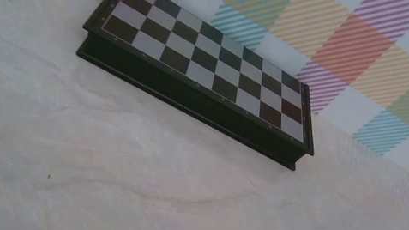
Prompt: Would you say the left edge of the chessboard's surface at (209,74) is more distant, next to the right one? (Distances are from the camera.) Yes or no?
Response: no

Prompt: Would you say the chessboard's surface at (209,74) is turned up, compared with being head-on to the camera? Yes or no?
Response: yes

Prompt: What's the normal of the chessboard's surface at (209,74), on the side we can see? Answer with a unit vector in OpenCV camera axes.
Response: [0.48, -0.65, -0.59]

